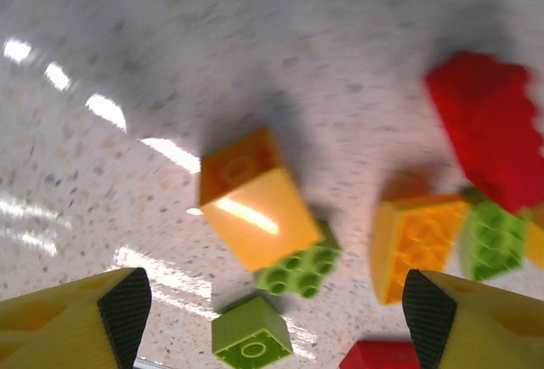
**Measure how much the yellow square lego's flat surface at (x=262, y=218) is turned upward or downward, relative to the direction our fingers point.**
4° down.

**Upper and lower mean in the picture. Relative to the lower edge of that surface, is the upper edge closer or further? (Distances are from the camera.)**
Closer.

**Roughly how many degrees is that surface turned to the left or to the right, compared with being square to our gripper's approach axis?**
10° right.

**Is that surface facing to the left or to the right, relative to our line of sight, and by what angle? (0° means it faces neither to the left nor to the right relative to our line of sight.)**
10° right.

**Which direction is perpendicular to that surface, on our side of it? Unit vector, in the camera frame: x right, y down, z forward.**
x=0.16, y=0.56, z=-0.81

